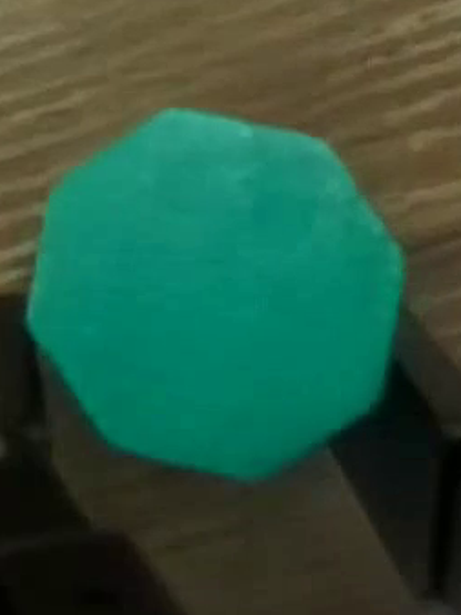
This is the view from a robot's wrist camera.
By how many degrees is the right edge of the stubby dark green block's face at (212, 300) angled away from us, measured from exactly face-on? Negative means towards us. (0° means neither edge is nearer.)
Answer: 4
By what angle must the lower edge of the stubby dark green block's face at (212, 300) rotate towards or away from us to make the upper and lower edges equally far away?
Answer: Turn it 2° away from us.
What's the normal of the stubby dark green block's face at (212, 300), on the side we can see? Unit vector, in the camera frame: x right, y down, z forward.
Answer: [0.09, -0.03, -1.00]
